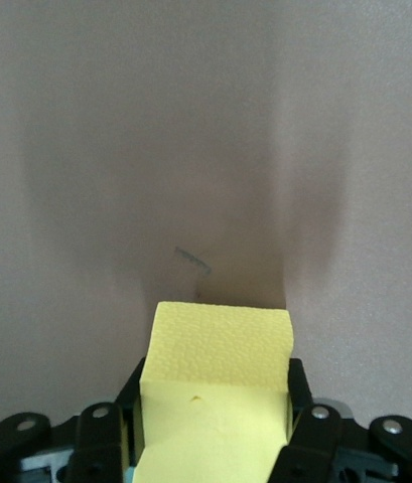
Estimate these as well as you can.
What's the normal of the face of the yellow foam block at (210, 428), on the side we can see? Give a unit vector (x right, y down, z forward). (-0.12, 0.24, -0.96)
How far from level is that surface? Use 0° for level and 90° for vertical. 4°
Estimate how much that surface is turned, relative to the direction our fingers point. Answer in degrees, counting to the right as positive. -2
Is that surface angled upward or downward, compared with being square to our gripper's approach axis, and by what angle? 9° downward
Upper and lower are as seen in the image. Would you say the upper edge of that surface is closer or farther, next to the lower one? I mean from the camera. Closer
